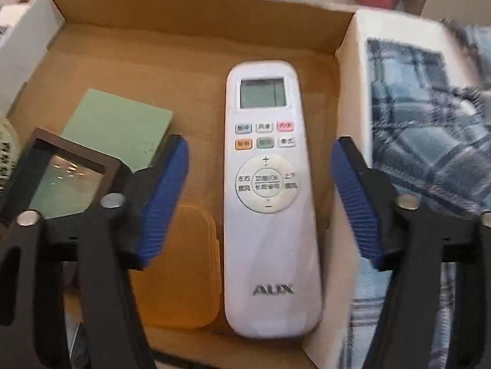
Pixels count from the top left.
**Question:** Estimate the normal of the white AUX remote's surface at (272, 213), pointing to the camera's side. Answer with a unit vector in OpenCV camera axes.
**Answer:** [-0.07, -0.30, -0.95]

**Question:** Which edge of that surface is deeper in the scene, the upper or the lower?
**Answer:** Upper

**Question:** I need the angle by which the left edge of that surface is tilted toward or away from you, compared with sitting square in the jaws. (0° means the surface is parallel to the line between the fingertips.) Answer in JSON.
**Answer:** {"direction": "away", "degrees": 3}

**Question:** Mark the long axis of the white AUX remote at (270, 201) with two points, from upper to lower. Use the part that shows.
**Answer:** (265, 61) and (273, 337)

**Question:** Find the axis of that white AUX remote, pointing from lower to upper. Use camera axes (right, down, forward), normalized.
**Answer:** [0.00, -0.95, 0.30]

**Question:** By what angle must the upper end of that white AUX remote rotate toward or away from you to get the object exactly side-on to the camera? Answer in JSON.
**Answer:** {"turn": "toward", "degrees": 18}

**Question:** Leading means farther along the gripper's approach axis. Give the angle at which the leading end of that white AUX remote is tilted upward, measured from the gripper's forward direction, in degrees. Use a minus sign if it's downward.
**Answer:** 35

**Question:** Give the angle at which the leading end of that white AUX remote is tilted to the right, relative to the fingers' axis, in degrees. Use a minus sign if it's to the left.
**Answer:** -1

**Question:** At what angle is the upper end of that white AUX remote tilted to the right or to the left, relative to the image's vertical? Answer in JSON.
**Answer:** {"direction": "left", "degrees": 2}

